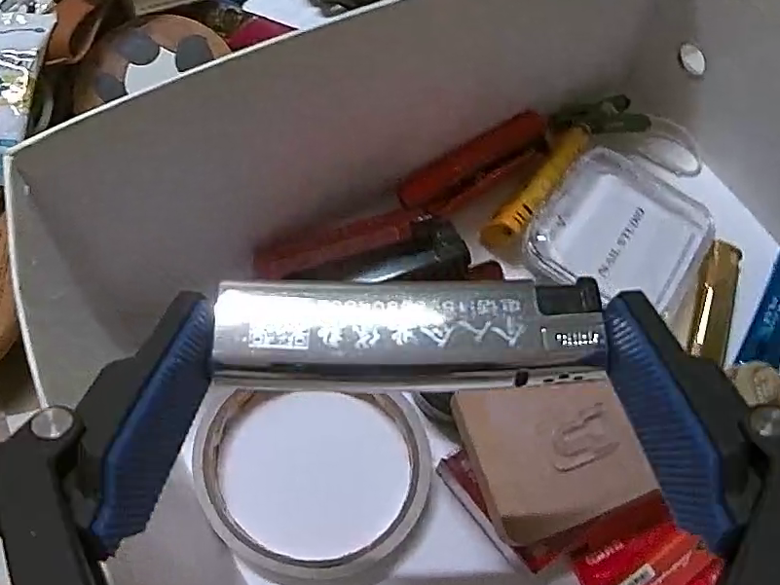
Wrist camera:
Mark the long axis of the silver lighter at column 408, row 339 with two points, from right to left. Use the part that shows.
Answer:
column 609, row 329 and column 208, row 333
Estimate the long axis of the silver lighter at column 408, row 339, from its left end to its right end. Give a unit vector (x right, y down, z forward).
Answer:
x=1.00, y=-0.01, z=-0.03
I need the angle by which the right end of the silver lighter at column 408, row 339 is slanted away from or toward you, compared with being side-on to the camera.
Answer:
0°
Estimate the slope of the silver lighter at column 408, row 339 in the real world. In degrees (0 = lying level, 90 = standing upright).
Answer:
3°
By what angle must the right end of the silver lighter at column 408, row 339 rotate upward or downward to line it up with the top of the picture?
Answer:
turn it downward by 1°
